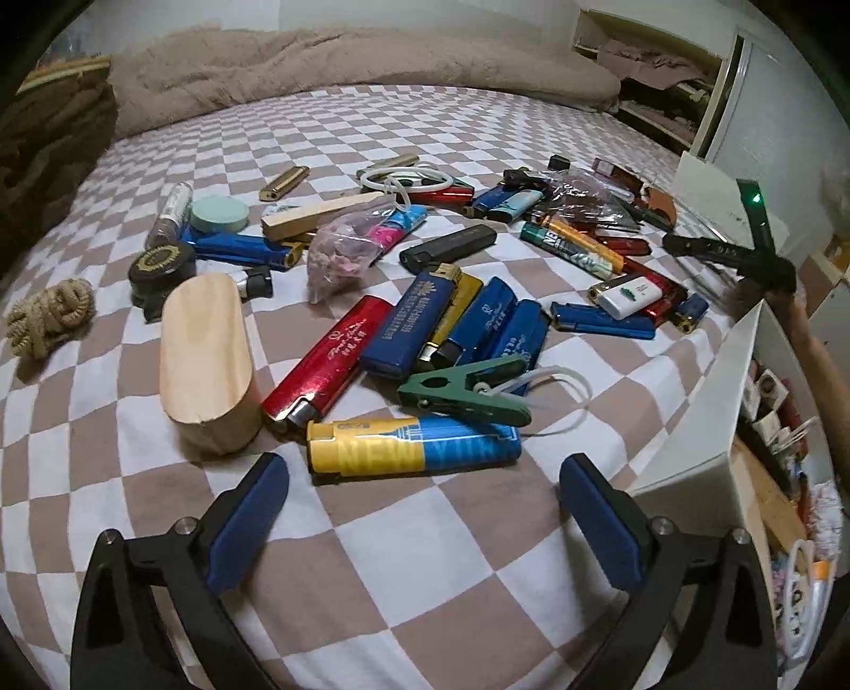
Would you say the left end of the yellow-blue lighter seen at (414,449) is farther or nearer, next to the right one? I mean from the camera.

nearer

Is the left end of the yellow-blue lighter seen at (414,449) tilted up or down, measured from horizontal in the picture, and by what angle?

2 deg down

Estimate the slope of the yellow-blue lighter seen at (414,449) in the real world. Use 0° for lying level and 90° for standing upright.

2 deg

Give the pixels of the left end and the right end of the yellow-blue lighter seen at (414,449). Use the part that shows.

(306,448) and (522,442)

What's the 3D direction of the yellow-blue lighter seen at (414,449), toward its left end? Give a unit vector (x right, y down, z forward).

(-0.98, -0.03, -0.20)

